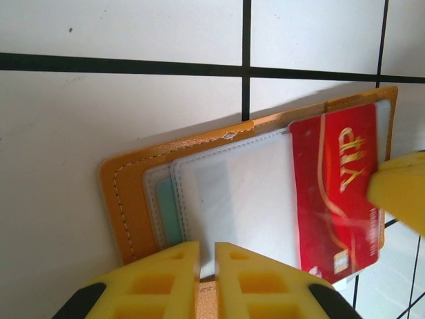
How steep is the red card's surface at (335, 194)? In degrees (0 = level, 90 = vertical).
6°
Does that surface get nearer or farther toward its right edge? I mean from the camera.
Farther
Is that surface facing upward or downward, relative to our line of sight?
Down
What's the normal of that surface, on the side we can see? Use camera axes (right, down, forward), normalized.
(0.47, 0.17, -0.87)
